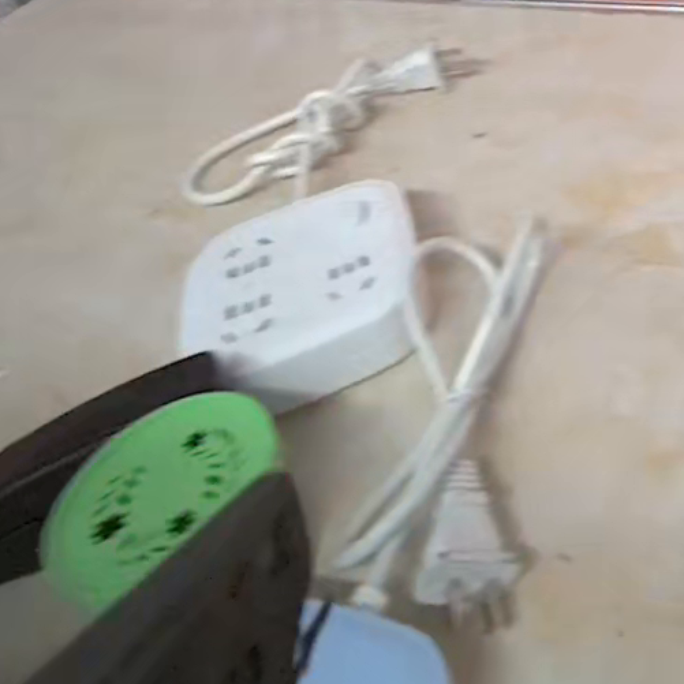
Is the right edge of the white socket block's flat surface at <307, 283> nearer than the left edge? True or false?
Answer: true
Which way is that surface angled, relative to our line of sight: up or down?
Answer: up
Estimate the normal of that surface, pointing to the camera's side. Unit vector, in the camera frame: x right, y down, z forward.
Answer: x=-0.35, y=-0.68, z=-0.65
